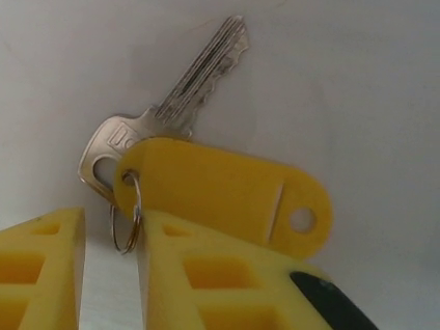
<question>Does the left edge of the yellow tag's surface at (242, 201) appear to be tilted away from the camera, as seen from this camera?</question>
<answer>no</answer>
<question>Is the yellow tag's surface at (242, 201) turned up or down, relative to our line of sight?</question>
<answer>down</answer>
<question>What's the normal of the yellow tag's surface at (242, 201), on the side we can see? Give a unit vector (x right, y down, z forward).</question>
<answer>x=0.16, y=0.22, z=-0.96</answer>
